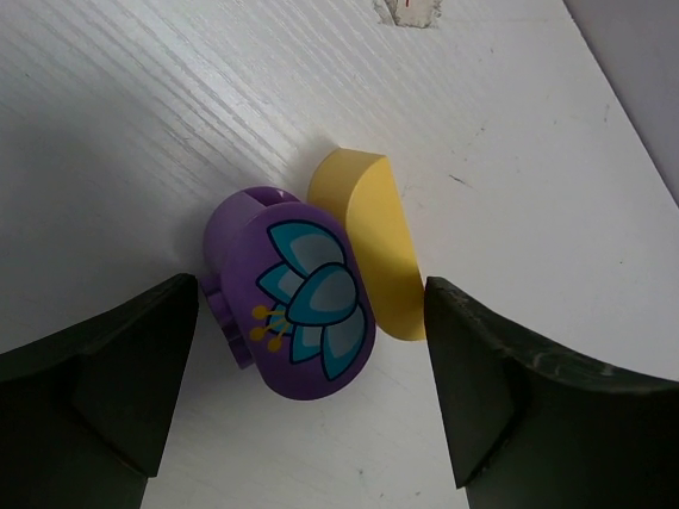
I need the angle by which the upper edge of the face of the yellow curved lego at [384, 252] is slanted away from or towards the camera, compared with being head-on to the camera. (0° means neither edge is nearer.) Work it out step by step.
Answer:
Normal (right, down, forward): [0.48, 0.17, -0.86]
Result: 11 degrees towards the camera
